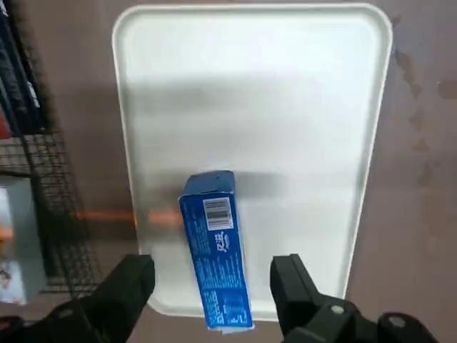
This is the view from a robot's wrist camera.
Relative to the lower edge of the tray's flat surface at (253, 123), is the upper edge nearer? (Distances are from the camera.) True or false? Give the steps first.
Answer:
Normal (right, down, forward): x=-0.07, y=0.34, z=-0.94
Result: true
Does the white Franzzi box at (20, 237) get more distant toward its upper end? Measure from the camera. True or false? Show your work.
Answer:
Ends: upper (13, 175); lower (27, 302)
Axis, lower to upper (right, down, forward): x=0.11, y=-0.96, z=-0.27
Result: false
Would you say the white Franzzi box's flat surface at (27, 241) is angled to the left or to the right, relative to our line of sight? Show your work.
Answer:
Normal (right, down, forward): x=0.99, y=0.11, z=-0.07
Result: to the right
